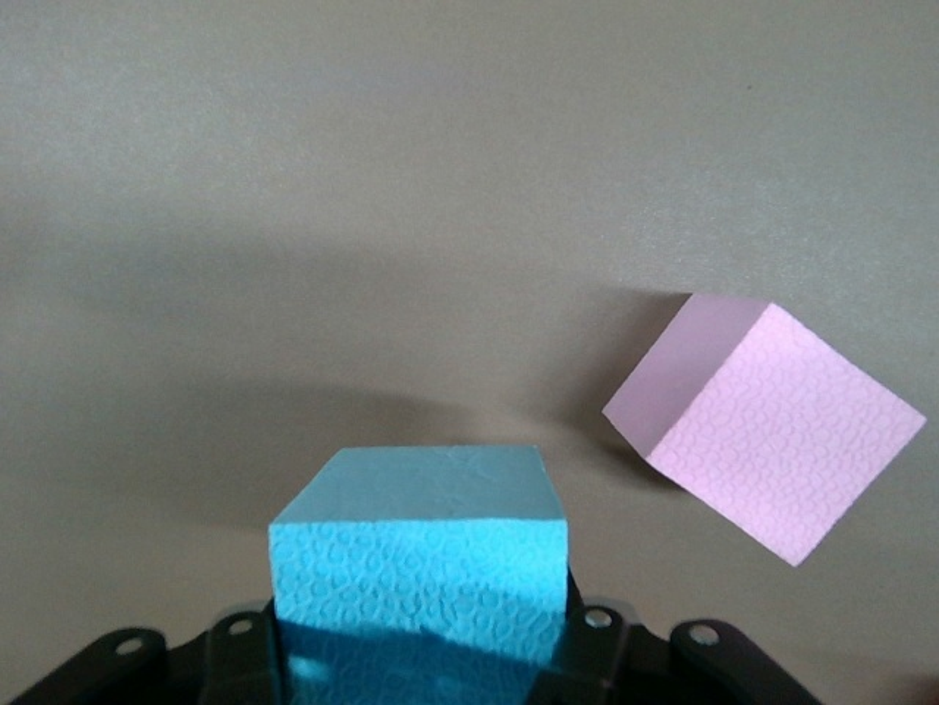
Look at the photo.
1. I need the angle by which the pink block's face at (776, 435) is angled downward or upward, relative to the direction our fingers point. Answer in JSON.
{"direction": "down", "degrees": 2}
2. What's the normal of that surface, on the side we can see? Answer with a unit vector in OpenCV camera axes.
x=-0.02, y=0.15, z=-0.99
